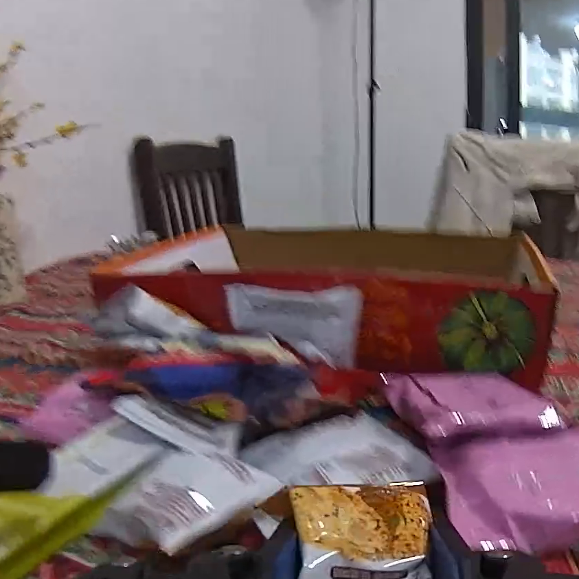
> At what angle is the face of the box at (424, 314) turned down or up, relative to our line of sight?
17 degrees down
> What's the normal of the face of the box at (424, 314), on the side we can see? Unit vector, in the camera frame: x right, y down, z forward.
(-0.33, 0.25, -0.91)
